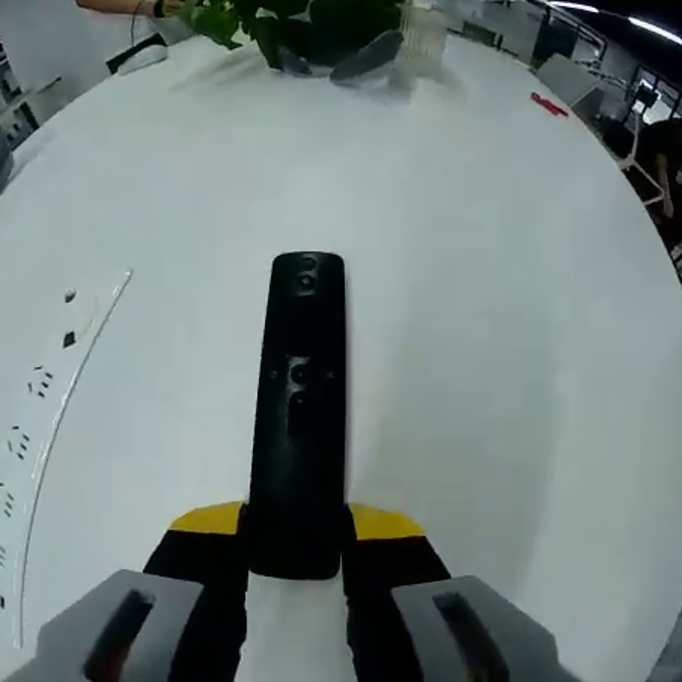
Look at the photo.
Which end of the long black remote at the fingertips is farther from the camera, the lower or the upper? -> The upper end.
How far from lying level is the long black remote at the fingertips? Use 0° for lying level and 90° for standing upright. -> 0°.
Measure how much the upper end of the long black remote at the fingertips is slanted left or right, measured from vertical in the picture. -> 3° right.
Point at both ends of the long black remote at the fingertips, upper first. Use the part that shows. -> (x=308, y=251) and (x=290, y=579)
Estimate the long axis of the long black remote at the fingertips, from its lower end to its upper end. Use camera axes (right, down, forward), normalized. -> [0.00, -0.91, 0.41]
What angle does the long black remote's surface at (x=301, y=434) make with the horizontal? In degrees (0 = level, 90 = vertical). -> 5°.
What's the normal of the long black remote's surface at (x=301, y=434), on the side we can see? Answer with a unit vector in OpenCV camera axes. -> [0.01, -0.41, -0.91]
